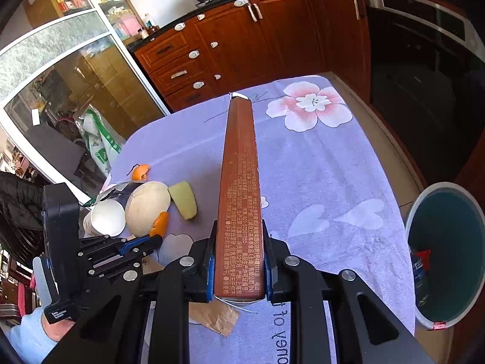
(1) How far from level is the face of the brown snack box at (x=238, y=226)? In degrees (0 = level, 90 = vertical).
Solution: 21°
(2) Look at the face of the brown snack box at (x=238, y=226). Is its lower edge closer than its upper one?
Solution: yes
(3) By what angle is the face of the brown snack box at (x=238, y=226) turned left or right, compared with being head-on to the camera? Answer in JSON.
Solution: {"direction": "none", "degrees": 0}
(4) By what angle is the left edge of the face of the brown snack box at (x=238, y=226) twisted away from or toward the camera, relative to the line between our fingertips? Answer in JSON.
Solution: {"direction": "none", "degrees": 0}
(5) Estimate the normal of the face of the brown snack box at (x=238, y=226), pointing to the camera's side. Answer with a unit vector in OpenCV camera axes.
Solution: x=0.02, y=-0.62, z=-0.79
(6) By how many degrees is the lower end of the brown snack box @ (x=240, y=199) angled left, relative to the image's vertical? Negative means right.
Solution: 1
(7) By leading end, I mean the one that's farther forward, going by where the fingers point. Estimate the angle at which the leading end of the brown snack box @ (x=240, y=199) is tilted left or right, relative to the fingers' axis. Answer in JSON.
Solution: {"direction": "right", "degrees": 1}
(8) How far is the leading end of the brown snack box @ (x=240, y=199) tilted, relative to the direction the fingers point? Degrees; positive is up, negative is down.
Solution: 36
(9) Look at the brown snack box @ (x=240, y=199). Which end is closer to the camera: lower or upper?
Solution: the lower end
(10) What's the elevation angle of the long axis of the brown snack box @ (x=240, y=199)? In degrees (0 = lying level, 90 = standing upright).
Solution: 2°
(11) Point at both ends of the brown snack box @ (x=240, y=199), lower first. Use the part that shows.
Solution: (x=238, y=301) and (x=241, y=96)
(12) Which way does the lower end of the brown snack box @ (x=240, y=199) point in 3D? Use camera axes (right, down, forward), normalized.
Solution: x=0.00, y=0.79, z=-0.61
